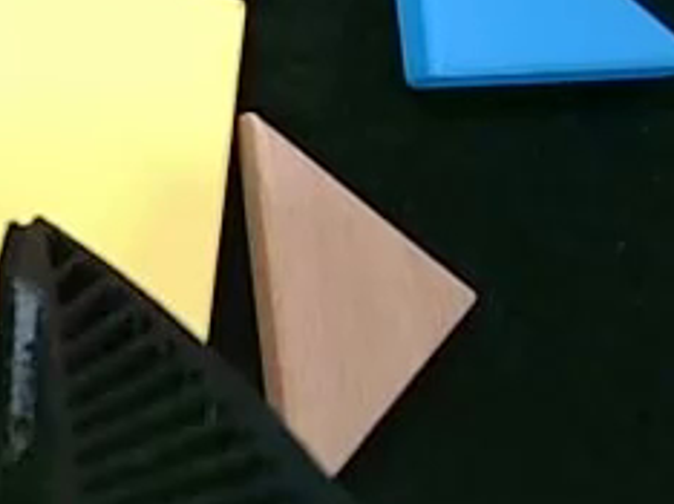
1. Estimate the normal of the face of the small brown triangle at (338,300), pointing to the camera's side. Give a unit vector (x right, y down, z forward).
(0.36, -0.04, -0.93)
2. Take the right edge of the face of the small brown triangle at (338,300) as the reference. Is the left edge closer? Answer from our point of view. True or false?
true
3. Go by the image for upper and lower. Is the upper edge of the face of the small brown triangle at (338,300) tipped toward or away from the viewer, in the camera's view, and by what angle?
away from the viewer by 1°
